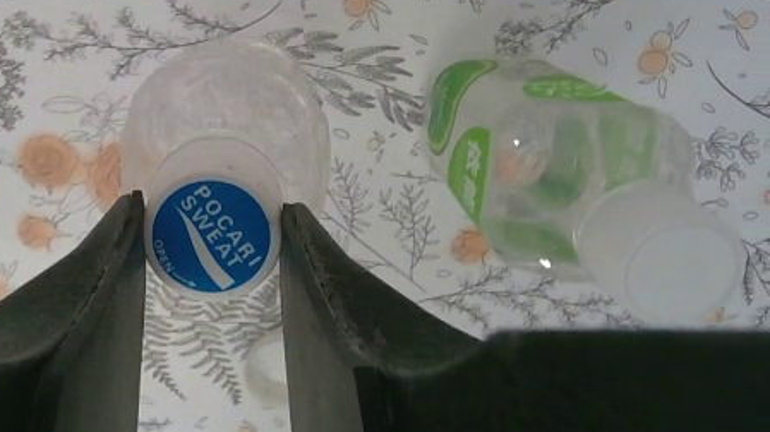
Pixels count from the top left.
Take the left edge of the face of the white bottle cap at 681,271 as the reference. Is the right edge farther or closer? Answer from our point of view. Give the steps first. Normal (right, down, forward): [0.15, 0.41, -0.90]
Result: farther
